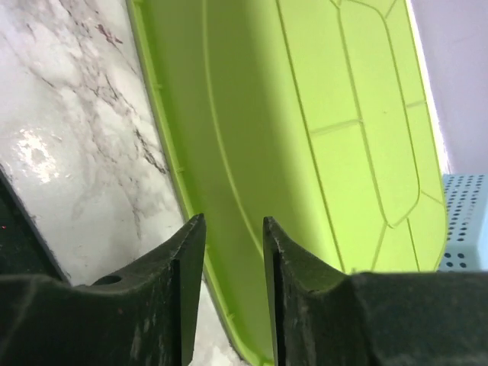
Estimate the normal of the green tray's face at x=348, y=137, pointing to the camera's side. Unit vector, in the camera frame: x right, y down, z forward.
x=0.66, y=-0.10, z=-0.74
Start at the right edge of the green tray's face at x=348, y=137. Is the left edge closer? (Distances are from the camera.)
yep
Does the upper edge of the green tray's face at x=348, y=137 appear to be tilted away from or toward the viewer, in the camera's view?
away
